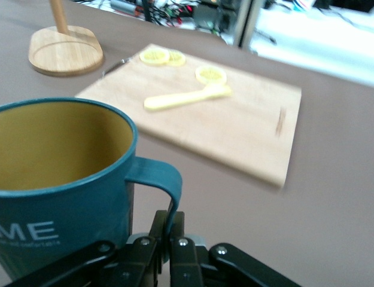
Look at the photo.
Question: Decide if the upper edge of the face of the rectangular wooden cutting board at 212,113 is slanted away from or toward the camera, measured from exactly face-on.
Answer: Away

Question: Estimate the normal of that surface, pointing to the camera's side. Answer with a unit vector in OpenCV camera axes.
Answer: (0.11, -0.68, -0.72)

